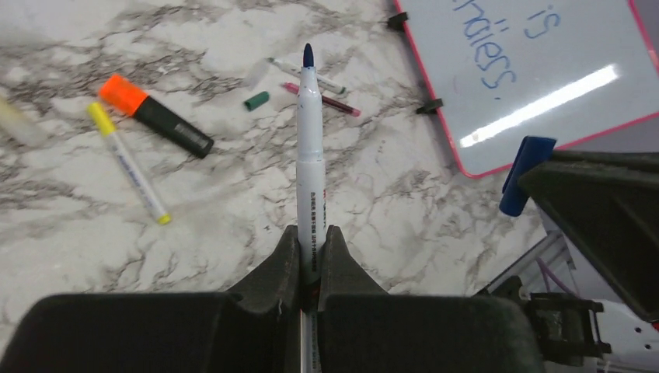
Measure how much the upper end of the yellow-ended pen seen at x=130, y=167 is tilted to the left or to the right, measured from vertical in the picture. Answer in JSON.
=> {"direction": "left", "degrees": 32}
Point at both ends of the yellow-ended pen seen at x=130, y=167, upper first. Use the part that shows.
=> x=91, y=103 and x=166, y=223
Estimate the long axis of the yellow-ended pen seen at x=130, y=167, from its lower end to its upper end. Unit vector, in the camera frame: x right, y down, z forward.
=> x=-0.50, y=-0.86, z=-0.08
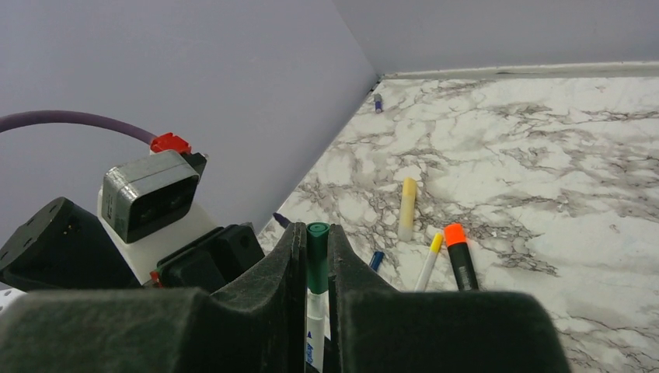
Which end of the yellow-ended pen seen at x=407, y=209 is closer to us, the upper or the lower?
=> The lower end.
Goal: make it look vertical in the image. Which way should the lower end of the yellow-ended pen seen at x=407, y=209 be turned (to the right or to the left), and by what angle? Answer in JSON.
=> {"turn": "right", "degrees": 6}
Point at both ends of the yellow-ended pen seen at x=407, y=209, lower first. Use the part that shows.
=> x=403, y=241 and x=410, y=177
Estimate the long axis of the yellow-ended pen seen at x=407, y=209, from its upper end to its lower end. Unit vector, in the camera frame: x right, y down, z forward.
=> x=-0.21, y=0.80, z=-0.56
